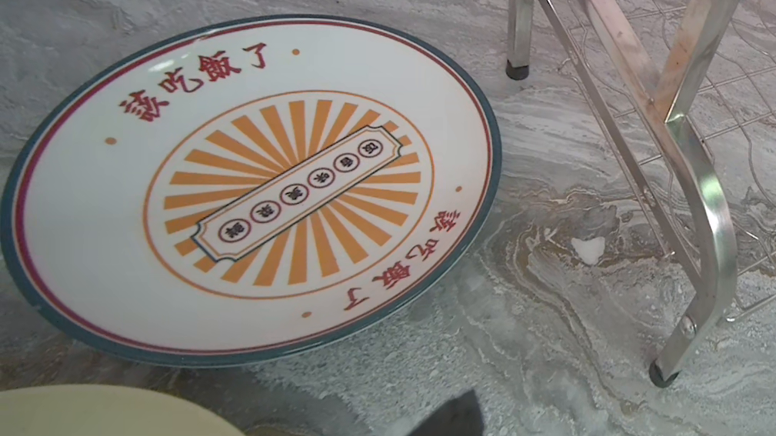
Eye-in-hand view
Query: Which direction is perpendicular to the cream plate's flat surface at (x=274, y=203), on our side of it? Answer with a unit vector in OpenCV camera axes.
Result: x=-0.12, y=-0.48, z=-0.87
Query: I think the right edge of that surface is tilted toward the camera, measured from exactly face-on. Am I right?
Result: yes
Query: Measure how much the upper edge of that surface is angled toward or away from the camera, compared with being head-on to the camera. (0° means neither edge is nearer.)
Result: away by 31°
